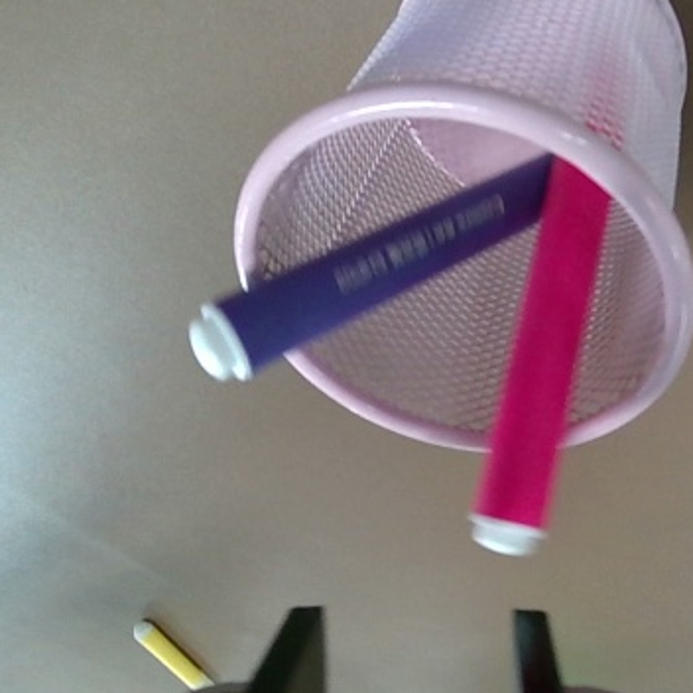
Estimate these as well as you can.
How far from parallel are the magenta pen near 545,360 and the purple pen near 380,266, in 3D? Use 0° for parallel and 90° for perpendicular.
48°
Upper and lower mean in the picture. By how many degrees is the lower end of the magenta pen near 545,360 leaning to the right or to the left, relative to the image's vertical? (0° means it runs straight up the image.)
12° to the left
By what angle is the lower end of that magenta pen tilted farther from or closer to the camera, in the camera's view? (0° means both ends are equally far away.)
10° closer to the camera
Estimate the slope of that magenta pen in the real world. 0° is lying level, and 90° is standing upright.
55°
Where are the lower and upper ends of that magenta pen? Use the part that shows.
503,551 and 588,165
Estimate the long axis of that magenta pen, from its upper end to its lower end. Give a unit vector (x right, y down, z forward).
(-0.24, 0.96, -0.11)
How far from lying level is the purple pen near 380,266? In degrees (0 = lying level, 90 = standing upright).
52°
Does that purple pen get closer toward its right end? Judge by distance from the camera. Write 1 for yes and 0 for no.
0
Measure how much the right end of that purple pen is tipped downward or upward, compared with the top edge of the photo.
26° upward
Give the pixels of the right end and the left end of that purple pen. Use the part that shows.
561,177 and 195,357
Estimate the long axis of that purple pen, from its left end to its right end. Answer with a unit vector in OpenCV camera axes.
(0.83, -0.45, 0.32)
